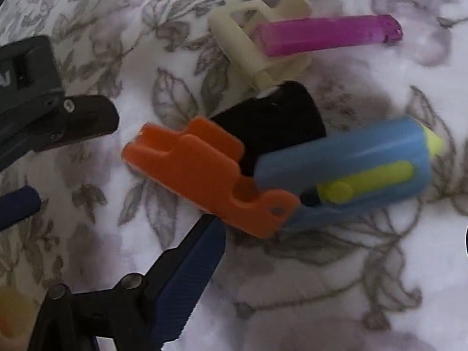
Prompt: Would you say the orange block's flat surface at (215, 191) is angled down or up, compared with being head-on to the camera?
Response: down

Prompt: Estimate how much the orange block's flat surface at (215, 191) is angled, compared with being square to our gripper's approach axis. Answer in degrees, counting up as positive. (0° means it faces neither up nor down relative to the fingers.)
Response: -6

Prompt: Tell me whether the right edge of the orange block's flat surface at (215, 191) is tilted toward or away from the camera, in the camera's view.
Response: toward

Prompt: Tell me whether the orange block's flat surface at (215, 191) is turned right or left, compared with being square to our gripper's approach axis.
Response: right

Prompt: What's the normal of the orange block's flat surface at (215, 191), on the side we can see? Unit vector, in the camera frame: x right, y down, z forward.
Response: x=-0.08, y=0.49, z=-0.87

